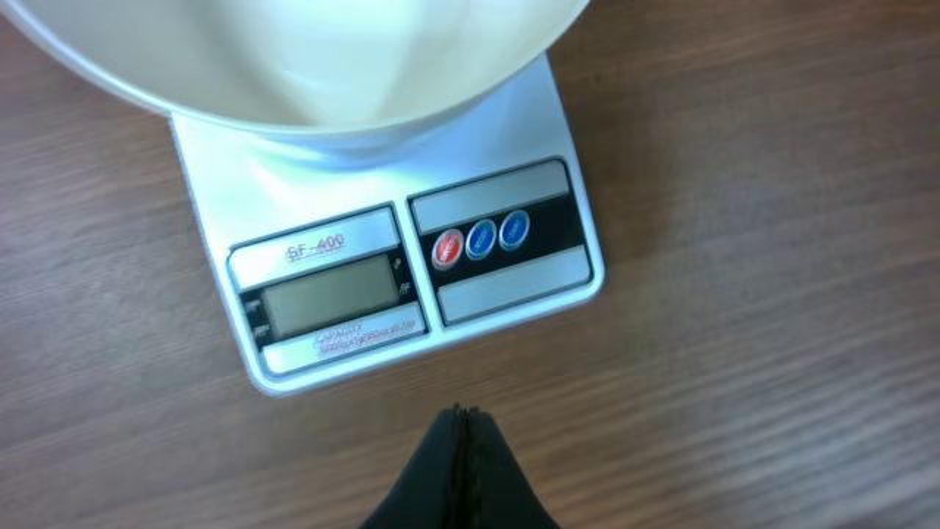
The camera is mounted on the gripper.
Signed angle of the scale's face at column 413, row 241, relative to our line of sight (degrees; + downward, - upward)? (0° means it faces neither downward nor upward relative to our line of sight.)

0

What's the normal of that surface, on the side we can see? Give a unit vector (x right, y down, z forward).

[0.12, 0.06, -0.99]

